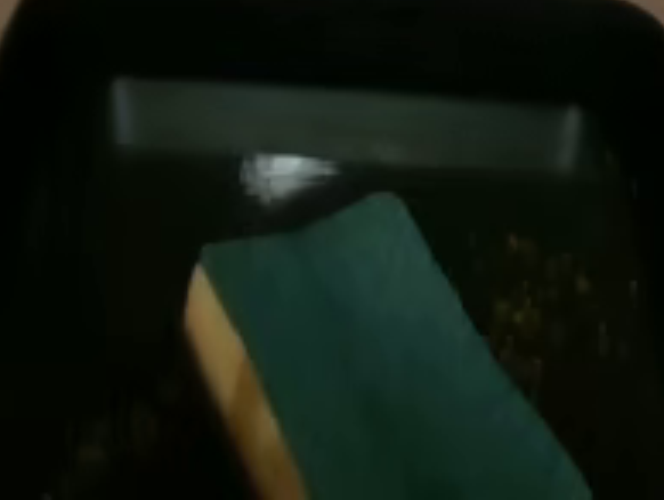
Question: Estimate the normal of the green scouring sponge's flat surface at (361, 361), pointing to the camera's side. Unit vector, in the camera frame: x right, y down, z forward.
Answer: (0.01, -0.60, -0.80)

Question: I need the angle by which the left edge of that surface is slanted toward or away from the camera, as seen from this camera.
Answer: 2° toward

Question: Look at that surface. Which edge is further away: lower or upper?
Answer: upper

